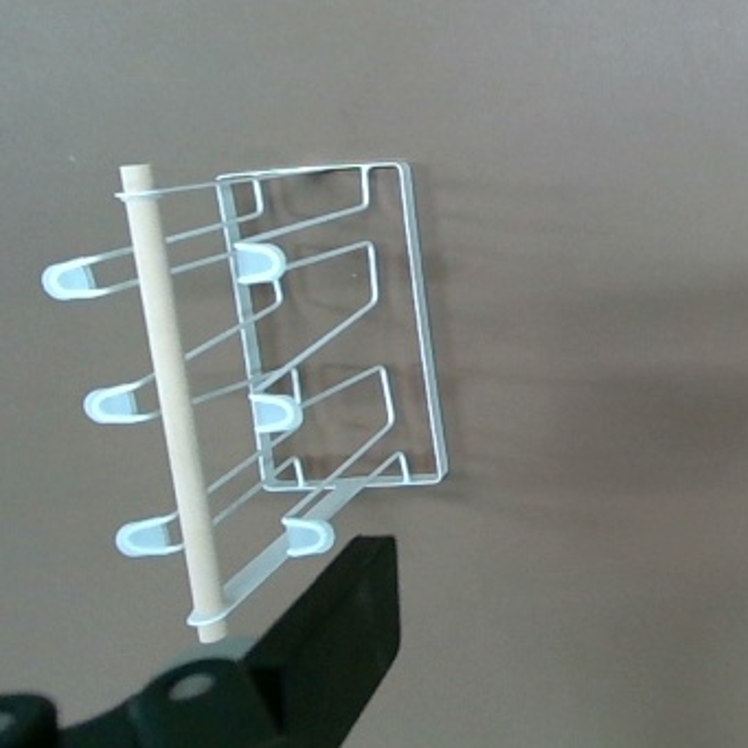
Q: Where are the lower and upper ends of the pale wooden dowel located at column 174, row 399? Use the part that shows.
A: column 216, row 642 and column 135, row 164
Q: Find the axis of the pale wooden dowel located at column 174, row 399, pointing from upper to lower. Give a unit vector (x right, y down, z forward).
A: x=0.15, y=0.95, z=0.26
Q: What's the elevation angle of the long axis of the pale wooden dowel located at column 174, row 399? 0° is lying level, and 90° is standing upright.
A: 1°
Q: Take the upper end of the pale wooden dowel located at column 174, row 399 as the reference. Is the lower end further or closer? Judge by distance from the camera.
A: further
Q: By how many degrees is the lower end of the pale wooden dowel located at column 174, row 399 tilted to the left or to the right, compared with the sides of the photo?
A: 10° right
